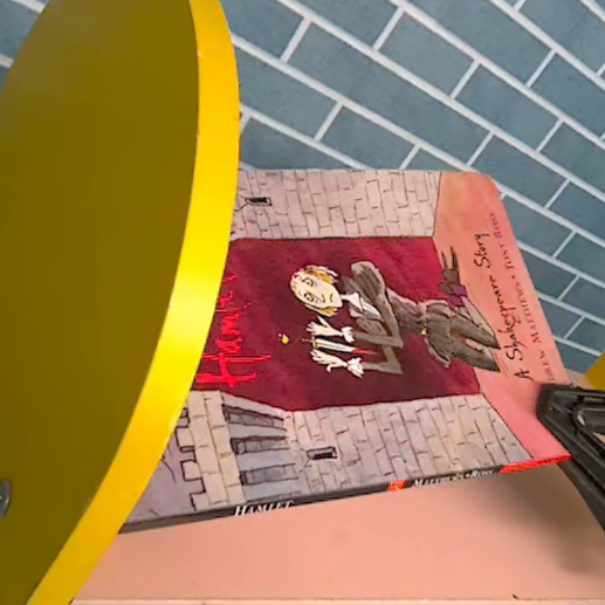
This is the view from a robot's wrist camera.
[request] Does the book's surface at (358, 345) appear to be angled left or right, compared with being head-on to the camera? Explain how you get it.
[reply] Normal (right, down, forward): x=0.34, y=-0.46, z=-0.82
Result: right
